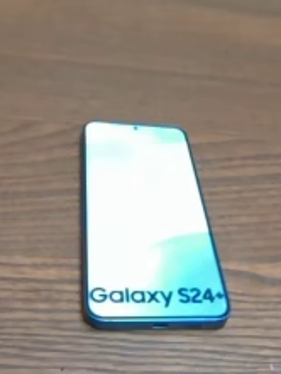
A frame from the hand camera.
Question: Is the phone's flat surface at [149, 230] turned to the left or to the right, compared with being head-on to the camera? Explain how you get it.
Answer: Normal (right, down, forward): (0.17, -0.72, -0.67)
Result: To the right

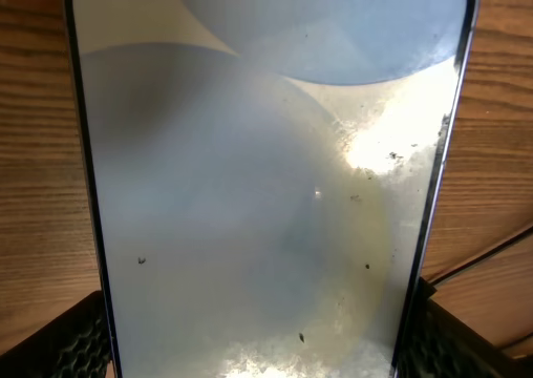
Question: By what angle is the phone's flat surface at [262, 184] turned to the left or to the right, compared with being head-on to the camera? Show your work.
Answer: Normal (right, down, forward): (0.15, 0.31, -0.94)
Result: To the right by 9°

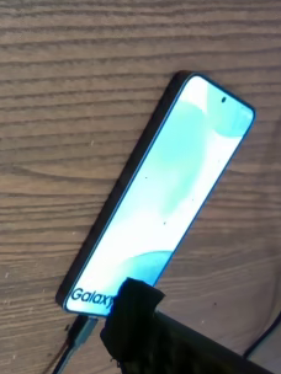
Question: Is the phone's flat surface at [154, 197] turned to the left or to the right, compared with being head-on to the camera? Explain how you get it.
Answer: Normal (right, down, forward): (0.72, 0.36, -0.59)
Result: To the right

